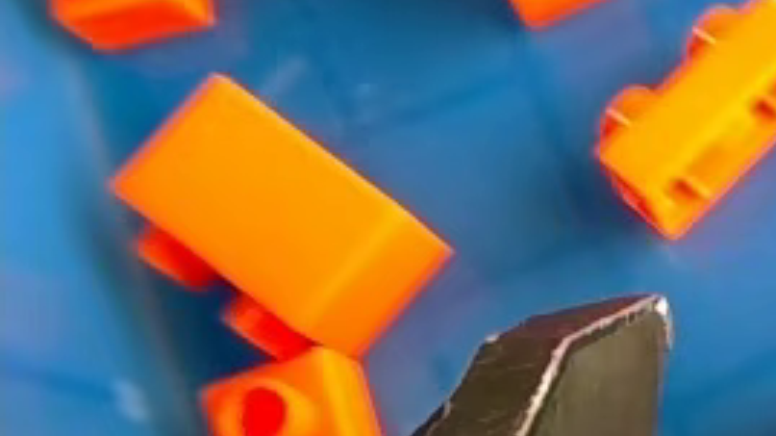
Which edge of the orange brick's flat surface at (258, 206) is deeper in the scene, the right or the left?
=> left
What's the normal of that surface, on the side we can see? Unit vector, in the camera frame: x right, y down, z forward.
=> x=-0.37, y=-0.32, z=-0.87
